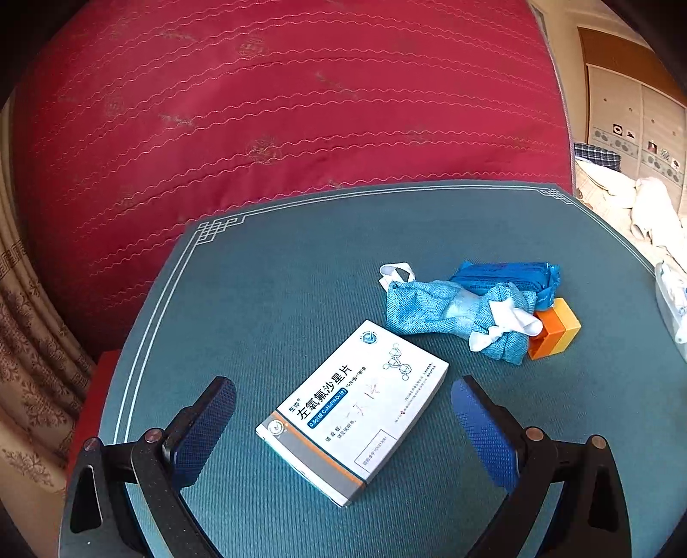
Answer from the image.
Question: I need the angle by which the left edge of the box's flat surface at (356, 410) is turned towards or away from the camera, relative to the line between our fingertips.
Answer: 6° away

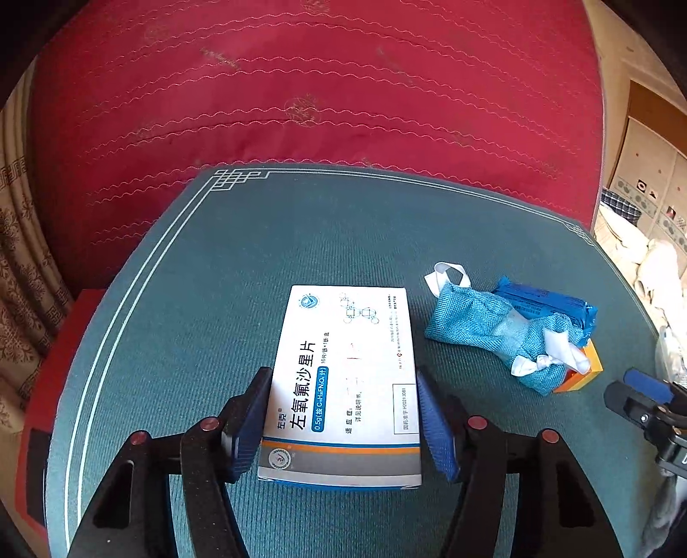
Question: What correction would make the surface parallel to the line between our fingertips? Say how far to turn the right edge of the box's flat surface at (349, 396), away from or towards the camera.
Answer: turn it 1° away from the camera

